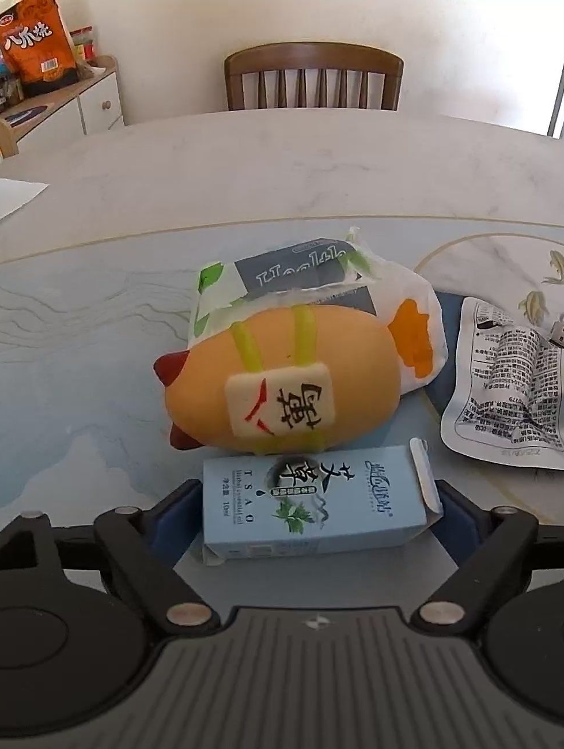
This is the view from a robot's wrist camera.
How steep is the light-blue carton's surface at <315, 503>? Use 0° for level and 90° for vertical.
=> 5 degrees
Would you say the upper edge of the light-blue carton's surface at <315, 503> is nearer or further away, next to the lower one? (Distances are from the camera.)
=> further away
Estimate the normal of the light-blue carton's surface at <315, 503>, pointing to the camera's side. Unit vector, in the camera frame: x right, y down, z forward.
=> x=-0.02, y=-0.58, z=-0.82
